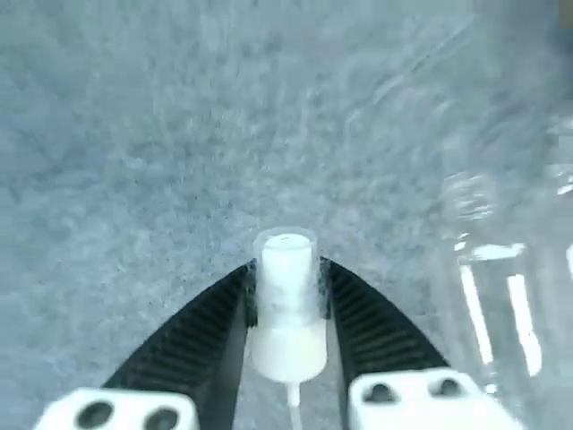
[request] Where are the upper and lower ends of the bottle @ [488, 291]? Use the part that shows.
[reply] [463, 172] and [515, 428]
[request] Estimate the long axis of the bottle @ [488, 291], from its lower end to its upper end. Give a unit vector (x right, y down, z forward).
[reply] (-0.28, -0.94, -0.18)
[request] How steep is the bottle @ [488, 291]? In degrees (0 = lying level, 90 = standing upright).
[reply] 1°.
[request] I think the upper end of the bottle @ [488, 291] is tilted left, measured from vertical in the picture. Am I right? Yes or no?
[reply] Yes.
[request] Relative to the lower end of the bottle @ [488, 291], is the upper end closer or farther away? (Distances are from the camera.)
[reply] Closer.
